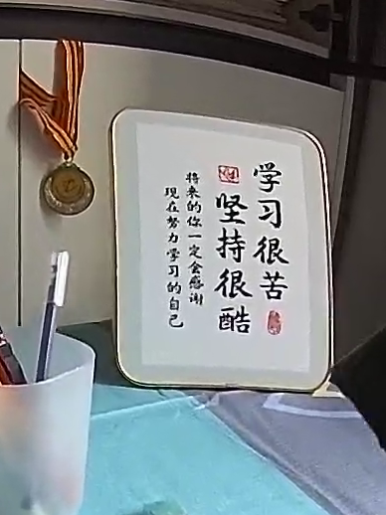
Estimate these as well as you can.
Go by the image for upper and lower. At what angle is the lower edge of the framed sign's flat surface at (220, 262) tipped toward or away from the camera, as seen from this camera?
11 deg toward
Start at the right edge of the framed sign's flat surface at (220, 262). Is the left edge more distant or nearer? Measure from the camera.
nearer
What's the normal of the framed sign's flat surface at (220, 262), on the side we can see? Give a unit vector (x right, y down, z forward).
(0.29, -0.19, -0.94)
